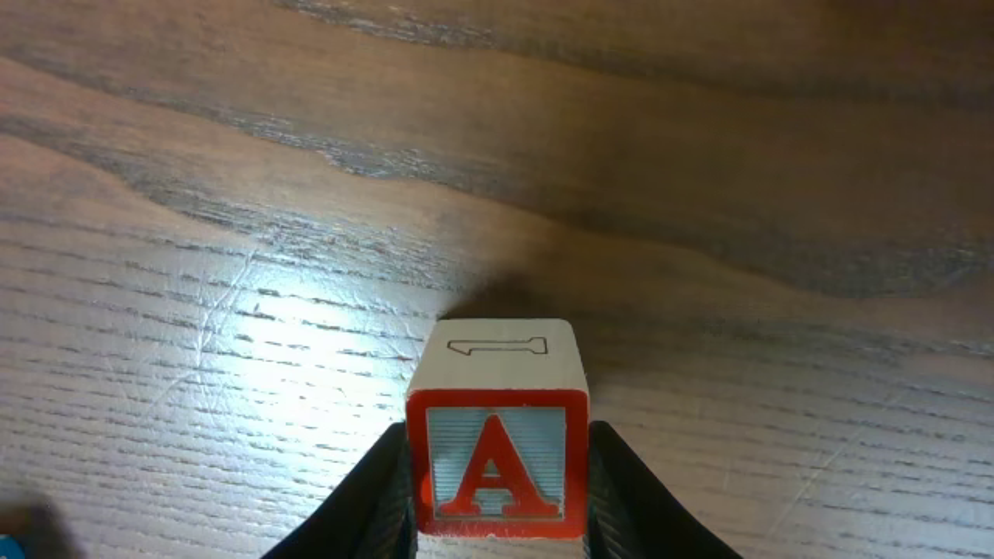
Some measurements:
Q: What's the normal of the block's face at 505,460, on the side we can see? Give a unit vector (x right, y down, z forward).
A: x=-0.04, y=0.19, z=-0.98
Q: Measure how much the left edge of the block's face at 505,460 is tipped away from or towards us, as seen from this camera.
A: away by 2°
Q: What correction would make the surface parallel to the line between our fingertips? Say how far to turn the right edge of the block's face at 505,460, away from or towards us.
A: turn it away from us by 3°
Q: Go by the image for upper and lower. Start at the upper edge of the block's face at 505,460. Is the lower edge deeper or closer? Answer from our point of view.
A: deeper
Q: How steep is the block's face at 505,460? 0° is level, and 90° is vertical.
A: 6°
